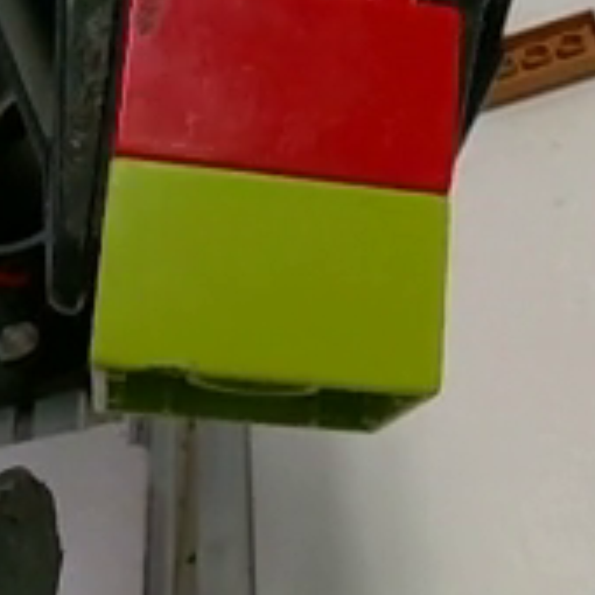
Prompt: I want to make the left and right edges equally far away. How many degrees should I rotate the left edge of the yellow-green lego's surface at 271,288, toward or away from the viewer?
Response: turn it away from the viewer by 5°

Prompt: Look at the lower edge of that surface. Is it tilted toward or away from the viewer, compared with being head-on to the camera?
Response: toward

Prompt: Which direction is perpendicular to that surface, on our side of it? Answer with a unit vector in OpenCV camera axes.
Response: (0.10, -0.17, -0.98)

